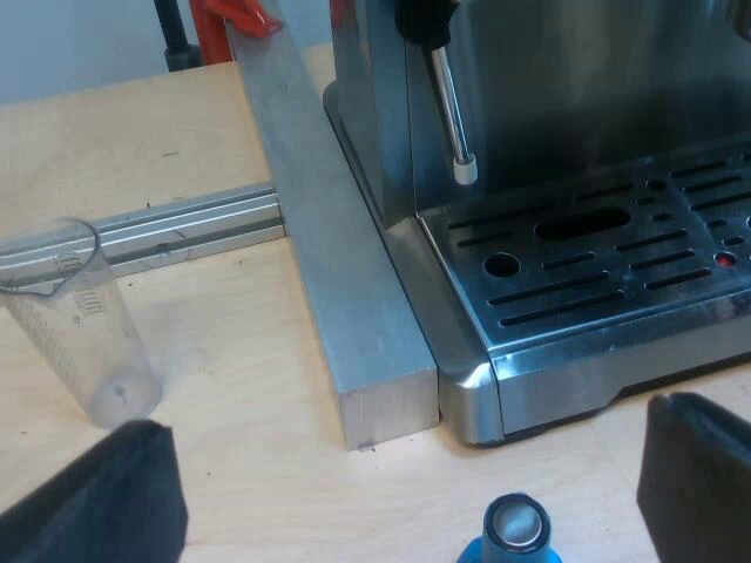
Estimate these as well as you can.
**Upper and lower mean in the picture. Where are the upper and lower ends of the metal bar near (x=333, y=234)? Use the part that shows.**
(x=255, y=17) and (x=405, y=436)

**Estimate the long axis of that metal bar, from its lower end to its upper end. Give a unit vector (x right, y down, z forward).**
[-0.26, -0.66, 0.70]

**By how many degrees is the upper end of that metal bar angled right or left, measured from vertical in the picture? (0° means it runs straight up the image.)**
20° left

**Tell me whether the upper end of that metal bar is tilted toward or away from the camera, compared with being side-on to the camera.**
away

